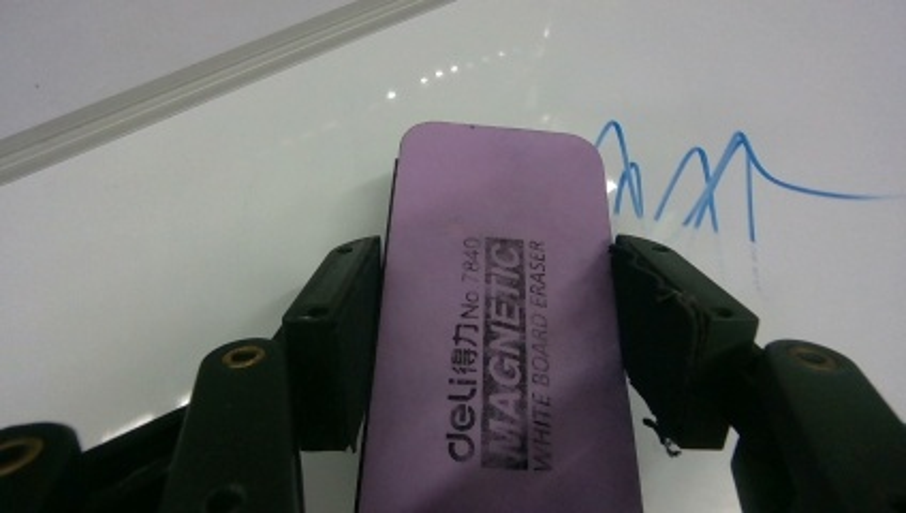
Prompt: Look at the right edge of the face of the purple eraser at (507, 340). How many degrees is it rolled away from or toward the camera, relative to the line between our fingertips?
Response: 4 degrees away

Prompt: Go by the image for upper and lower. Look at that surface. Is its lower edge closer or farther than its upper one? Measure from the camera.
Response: closer

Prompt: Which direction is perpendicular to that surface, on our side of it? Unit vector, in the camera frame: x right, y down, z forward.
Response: [0.06, -0.42, -0.90]

